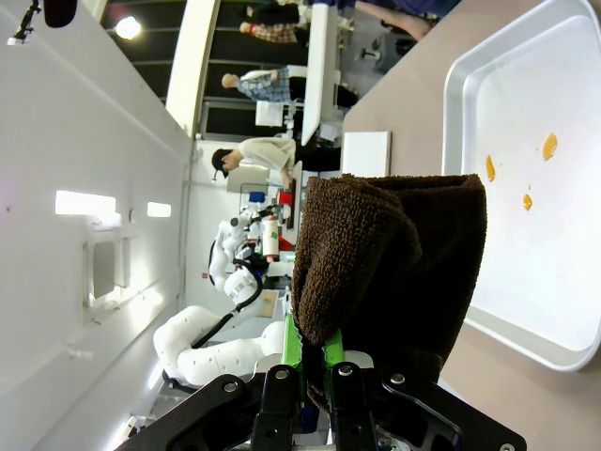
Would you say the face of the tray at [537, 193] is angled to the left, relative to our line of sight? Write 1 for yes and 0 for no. 1
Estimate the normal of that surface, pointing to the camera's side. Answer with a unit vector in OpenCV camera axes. [-0.99, -0.07, -0.15]
